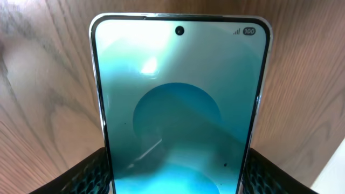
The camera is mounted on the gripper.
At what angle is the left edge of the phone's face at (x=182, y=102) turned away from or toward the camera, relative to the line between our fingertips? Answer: away from the camera by 2°
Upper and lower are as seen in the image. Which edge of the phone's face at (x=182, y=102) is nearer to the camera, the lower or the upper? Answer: the upper edge
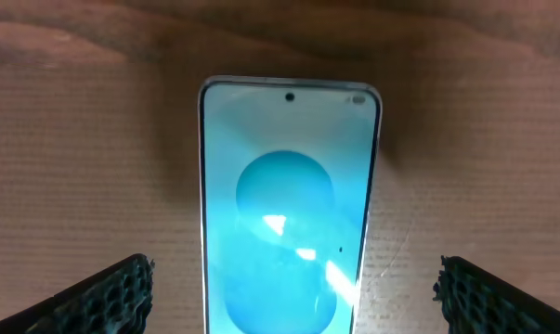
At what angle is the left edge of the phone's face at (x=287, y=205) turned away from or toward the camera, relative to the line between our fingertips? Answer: away from the camera by 1°
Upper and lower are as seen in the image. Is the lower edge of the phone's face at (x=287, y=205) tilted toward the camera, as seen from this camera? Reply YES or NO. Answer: NO
